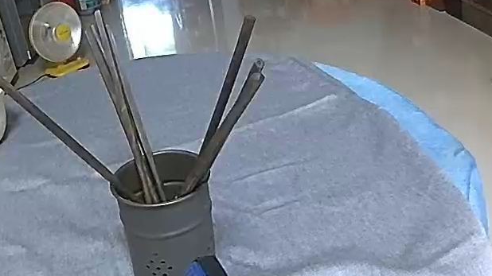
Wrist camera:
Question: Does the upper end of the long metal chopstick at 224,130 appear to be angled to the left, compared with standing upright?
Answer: no

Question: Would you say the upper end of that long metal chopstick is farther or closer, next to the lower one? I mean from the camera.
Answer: closer

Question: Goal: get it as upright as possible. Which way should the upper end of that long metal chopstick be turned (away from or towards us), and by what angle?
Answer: turn it away from us by 22 degrees

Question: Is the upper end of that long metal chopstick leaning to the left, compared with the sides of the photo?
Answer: no

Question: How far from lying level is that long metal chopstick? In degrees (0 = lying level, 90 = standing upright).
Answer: 55 degrees

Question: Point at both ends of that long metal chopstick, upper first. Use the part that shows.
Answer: 264,62 and 182,196

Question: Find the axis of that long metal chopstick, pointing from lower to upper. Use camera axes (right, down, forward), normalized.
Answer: x=0.43, y=-0.62, z=-0.65

